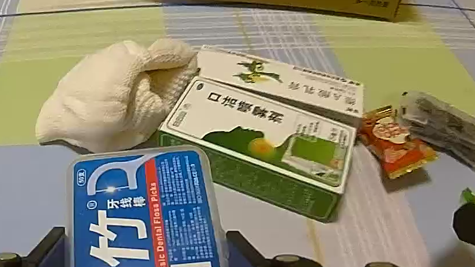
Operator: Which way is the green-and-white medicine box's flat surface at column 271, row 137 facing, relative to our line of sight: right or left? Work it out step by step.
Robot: Normal (right, down, forward): (0.12, -0.66, -0.74)
Result: right
